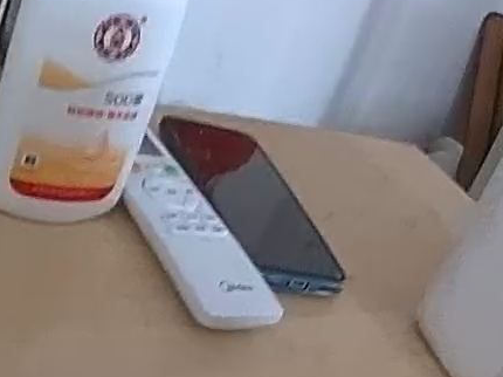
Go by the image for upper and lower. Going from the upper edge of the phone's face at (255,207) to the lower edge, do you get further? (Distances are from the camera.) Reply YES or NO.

NO

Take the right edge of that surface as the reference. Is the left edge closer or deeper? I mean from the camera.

closer

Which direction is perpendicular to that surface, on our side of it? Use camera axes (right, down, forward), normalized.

x=0.42, y=-0.81, z=-0.41

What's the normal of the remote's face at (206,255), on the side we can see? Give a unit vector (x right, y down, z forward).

x=0.41, y=-0.80, z=-0.44

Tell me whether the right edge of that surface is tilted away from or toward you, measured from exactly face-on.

away from me

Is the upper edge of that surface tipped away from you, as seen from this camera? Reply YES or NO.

YES

